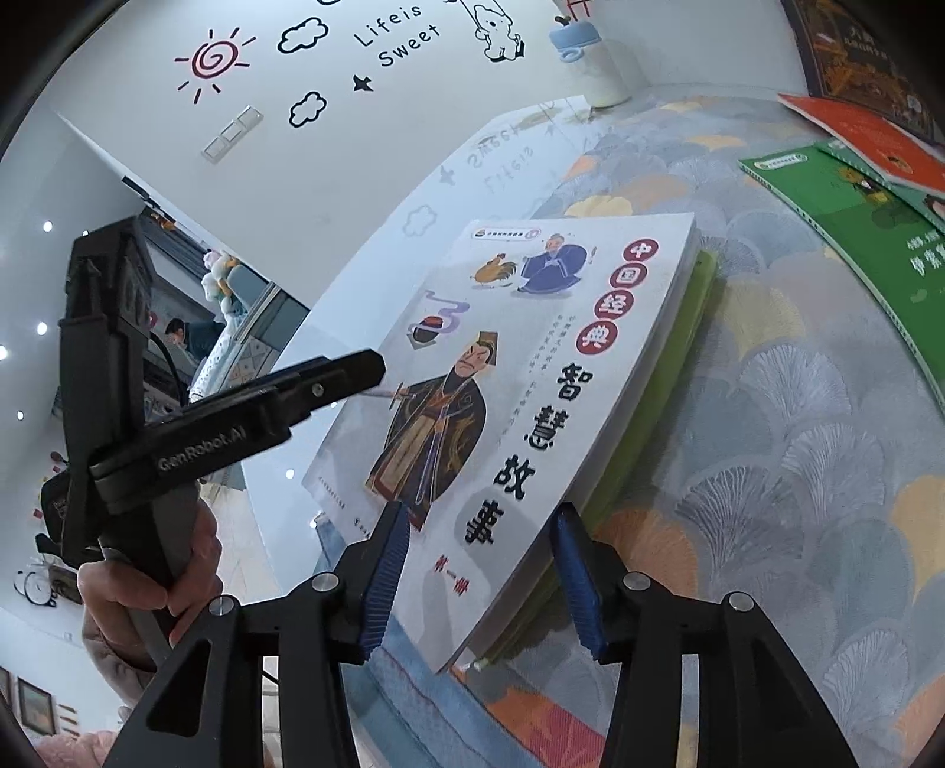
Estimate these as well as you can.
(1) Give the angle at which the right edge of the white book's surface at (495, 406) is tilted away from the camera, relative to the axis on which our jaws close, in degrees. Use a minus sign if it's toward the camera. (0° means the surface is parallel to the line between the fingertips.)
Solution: -34
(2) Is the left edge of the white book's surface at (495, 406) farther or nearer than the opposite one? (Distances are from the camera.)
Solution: farther
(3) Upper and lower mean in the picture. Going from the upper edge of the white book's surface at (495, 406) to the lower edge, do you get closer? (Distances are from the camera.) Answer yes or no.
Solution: yes
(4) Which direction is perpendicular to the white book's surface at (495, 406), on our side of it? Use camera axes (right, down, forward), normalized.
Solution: (-0.56, -0.50, -0.66)
